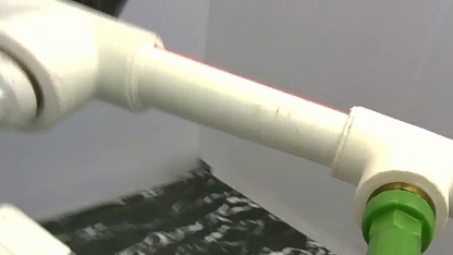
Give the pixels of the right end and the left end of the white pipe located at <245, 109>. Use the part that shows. <339, 142> and <135, 70>
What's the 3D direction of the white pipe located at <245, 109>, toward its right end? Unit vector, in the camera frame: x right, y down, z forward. x=0.91, y=0.29, z=-0.31
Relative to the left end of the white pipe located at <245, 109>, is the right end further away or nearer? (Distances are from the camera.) nearer
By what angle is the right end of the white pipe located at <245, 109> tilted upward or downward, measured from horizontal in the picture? 19° down
